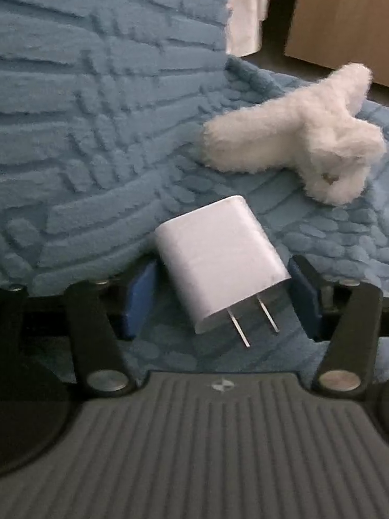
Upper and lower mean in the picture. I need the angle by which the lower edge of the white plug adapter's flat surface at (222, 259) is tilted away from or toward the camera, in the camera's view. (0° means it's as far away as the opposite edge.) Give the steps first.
Normal (right, down, forward): [-0.01, -0.33, -0.94]
Result: toward by 19 degrees
